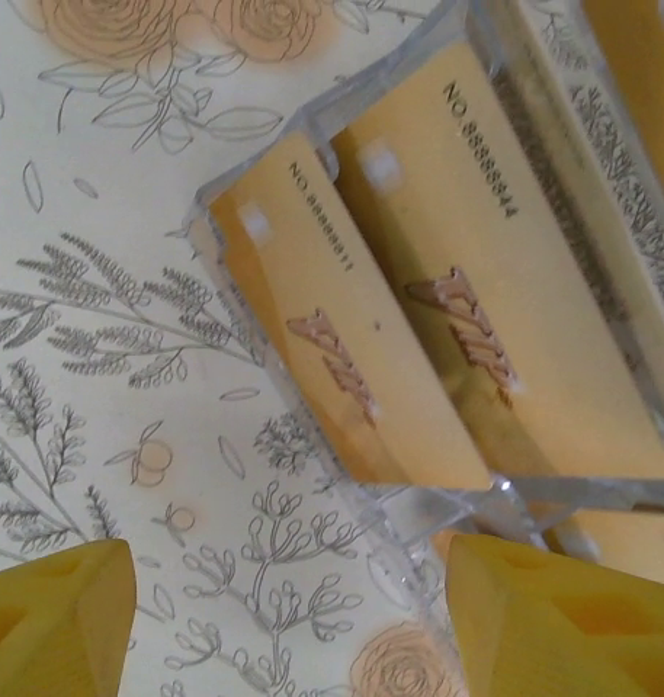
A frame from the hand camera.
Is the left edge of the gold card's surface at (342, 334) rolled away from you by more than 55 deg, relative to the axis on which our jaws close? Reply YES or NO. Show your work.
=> Normal (right, down, forward): (-0.67, 0.50, -0.56)
Line between the fingertips: (1.00, -0.02, 0.08)
Result: NO
